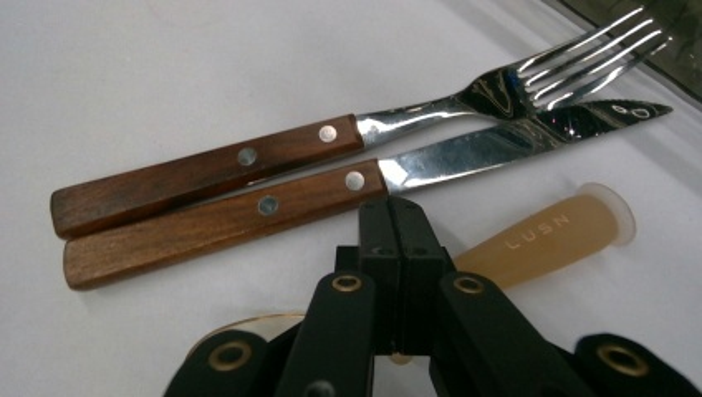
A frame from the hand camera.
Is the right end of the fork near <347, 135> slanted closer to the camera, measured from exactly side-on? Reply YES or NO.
NO
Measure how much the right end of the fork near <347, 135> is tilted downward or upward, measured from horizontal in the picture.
Up by 16 degrees.
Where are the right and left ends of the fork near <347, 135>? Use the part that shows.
<665, 46> and <50, 219>
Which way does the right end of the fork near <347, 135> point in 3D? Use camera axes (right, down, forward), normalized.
x=0.95, y=-0.29, z=0.15
